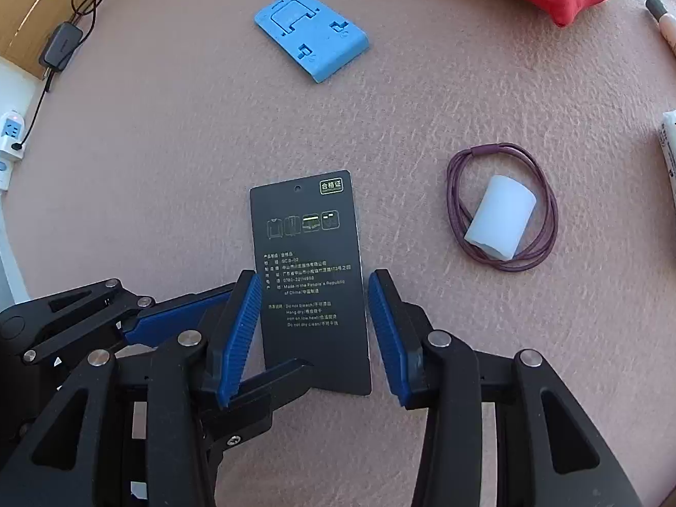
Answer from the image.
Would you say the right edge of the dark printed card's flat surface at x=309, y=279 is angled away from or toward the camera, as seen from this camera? toward
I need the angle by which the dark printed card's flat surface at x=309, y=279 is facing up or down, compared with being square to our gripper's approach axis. 28 deg up
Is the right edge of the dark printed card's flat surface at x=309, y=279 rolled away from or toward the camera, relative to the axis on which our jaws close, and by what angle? 20 deg toward
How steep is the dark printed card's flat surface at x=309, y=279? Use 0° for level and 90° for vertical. 0 deg
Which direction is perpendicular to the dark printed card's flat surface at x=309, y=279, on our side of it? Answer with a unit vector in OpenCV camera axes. x=-0.26, y=-0.05, z=-0.96
